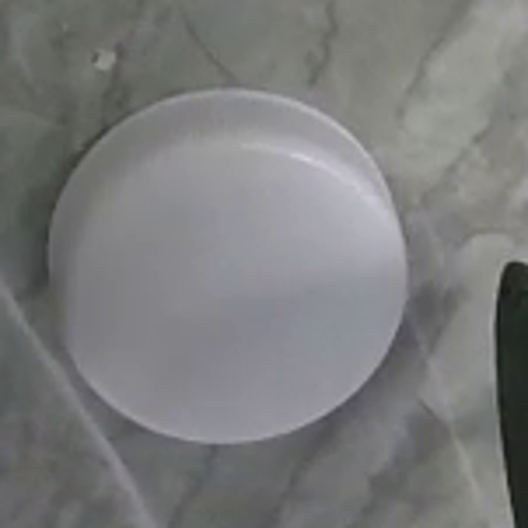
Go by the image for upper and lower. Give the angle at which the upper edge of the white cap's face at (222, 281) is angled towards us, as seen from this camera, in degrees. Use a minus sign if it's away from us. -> 21
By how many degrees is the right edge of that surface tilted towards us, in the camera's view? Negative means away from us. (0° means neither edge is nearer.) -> -3
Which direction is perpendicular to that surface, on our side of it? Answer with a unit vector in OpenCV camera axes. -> (0.08, 0.35, -0.93)
